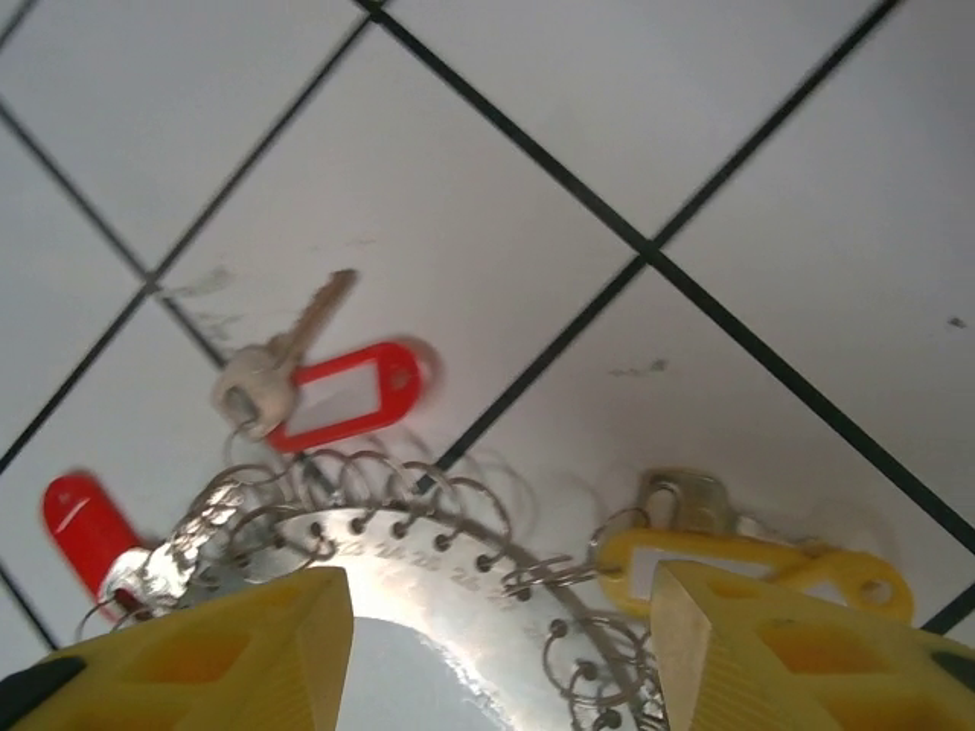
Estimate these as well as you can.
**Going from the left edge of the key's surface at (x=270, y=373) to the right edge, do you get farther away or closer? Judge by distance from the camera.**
closer

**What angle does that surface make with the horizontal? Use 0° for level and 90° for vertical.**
0°

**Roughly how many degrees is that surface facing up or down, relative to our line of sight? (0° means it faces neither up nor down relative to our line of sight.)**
3° up

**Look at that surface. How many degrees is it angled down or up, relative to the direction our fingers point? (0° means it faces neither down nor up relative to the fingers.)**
29° up

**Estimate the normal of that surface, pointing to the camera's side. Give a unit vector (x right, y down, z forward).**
x=-0.24, y=-0.05, z=-0.97

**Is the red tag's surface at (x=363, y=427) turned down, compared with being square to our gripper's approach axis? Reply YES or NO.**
NO

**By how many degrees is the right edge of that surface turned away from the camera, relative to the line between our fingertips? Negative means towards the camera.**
-17

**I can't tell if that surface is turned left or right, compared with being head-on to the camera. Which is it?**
left

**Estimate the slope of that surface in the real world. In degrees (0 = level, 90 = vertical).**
5°

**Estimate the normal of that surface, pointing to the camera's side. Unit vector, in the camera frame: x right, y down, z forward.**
x=-0.31, y=-0.09, z=-0.95

